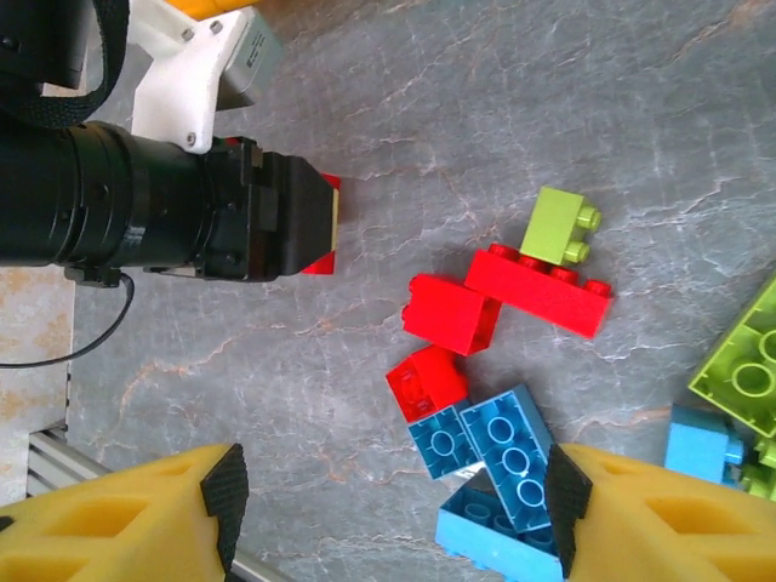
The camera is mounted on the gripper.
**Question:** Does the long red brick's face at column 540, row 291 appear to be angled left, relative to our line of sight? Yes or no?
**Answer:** yes

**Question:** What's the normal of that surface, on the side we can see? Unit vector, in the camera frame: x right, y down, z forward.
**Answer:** (-0.53, 0.01, -0.85)

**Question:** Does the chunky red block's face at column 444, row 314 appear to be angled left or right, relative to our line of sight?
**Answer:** left

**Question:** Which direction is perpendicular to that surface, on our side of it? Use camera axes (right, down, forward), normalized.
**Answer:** (-0.54, 0.02, -0.84)

